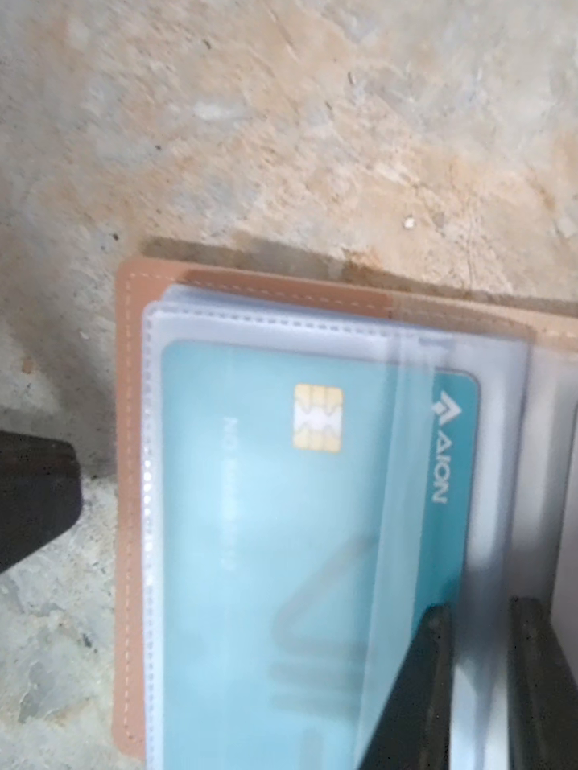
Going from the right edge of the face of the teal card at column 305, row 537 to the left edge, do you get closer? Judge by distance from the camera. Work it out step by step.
Normal (right, down, forward): [-0.50, 0.25, -0.83]
Result: No
